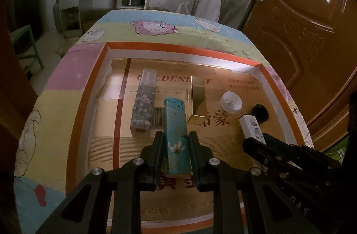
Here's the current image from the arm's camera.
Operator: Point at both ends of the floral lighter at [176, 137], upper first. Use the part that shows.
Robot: [173, 97] and [179, 177]
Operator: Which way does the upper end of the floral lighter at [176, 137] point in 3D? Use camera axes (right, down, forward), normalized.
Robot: x=-0.08, y=-0.85, z=0.52
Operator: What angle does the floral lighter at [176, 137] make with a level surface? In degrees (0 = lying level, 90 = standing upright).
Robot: 0 deg.
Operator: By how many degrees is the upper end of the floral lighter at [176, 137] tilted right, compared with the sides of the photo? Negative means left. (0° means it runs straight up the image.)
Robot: -5
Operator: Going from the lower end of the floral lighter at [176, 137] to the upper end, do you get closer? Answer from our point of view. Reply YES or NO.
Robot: NO
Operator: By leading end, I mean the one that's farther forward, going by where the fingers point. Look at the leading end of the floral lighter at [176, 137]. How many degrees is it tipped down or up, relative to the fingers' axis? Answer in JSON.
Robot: {"direction": "up", "degrees": 36}
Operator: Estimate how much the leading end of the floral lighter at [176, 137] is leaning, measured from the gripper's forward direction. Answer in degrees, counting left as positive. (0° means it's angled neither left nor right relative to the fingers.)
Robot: 5
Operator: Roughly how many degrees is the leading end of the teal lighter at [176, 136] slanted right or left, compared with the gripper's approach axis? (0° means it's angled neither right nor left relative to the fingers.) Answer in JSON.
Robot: {"direction": "left", "degrees": 5}
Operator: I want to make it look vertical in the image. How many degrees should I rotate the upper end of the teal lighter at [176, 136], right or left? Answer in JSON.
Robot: {"turn": "right", "degrees": 4}
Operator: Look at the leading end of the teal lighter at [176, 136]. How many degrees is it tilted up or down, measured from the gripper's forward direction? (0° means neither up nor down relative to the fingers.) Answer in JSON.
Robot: {"direction": "up", "degrees": 36}
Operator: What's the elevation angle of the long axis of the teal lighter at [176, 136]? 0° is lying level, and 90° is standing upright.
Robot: 0 deg.
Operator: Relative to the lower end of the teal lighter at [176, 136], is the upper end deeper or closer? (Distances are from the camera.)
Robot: Deeper.
